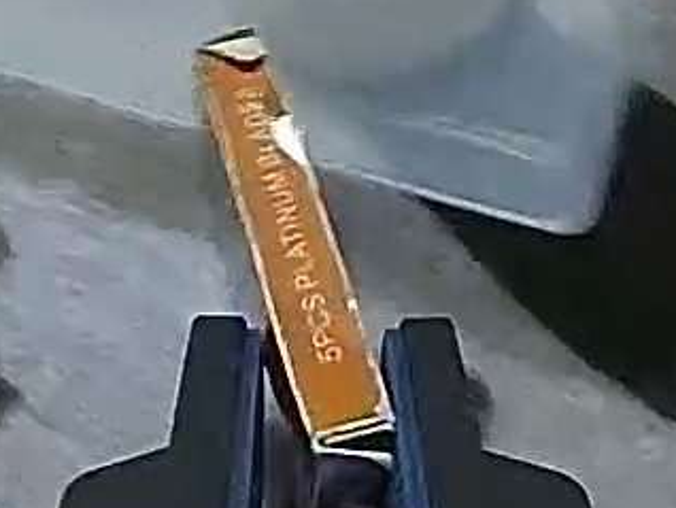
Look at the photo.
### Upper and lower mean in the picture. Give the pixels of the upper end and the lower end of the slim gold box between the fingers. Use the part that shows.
226,39 and 357,454

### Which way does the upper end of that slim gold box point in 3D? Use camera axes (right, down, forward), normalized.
(-0.28, -0.82, 0.50)

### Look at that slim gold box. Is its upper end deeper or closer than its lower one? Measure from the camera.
Deeper

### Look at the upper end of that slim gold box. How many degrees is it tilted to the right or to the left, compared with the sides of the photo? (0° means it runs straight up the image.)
18 degrees to the left

